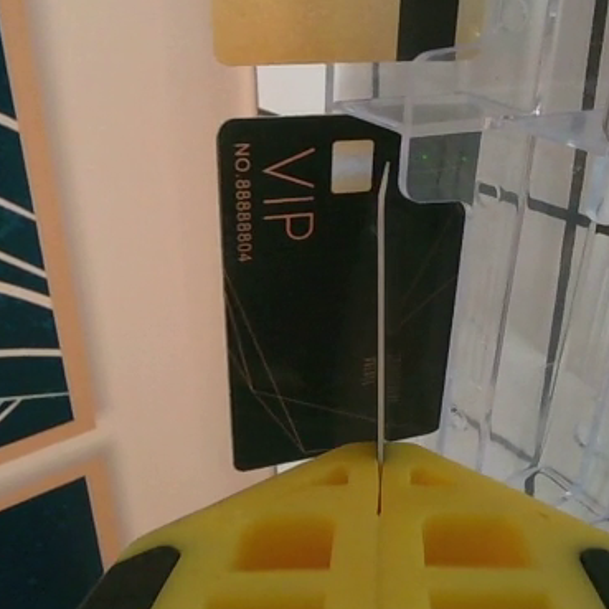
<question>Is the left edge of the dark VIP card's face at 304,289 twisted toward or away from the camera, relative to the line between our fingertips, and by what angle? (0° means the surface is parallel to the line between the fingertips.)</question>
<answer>toward by 16°</answer>
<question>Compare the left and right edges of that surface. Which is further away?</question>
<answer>right</answer>
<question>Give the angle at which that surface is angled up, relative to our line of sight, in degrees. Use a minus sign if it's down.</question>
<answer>-29</answer>
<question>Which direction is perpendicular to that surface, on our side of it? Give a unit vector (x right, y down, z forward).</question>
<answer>(0.18, 0.49, -0.85)</answer>
